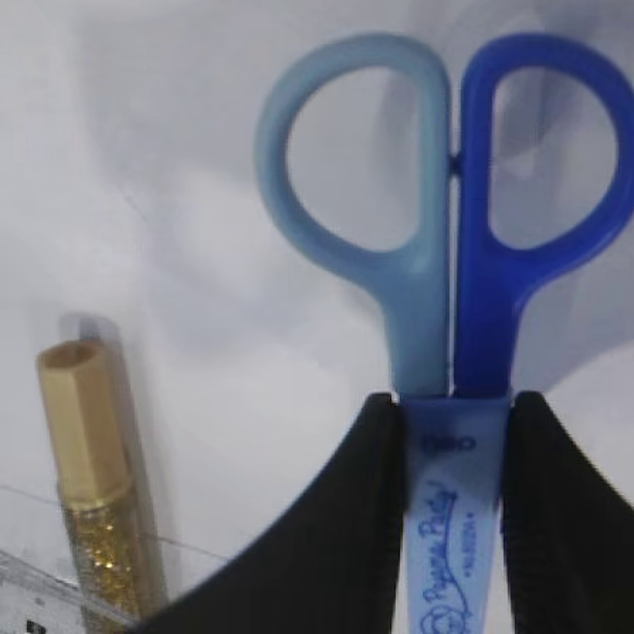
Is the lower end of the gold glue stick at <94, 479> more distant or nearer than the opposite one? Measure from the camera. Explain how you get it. Ends: lower <124, 623>; upper <66, 342>
Axis, upper to lower (right, down, forward): (0.03, 0.88, 0.48)
Result: More distant.
